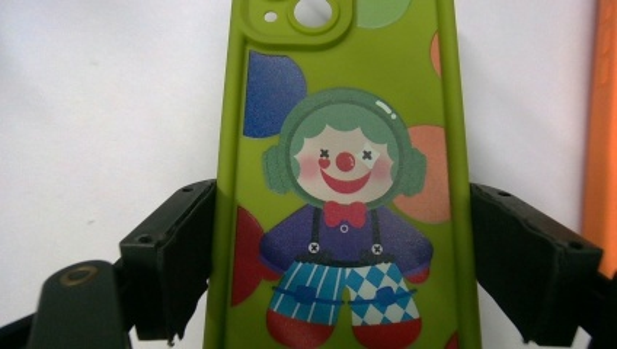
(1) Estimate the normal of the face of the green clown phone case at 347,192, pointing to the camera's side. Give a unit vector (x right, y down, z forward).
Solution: (-0.03, -0.21, -0.98)
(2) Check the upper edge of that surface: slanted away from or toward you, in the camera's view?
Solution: away
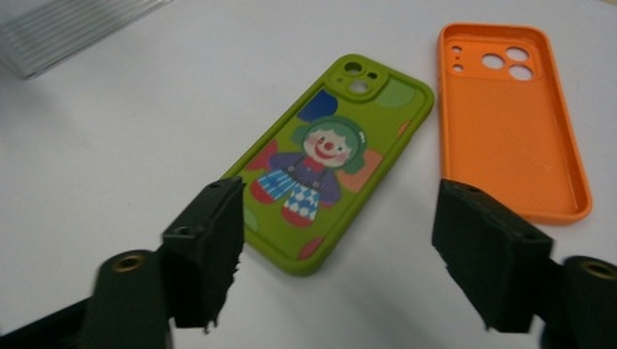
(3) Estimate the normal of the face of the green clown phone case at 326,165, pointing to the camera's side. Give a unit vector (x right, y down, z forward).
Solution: (-0.07, -0.49, -0.87)
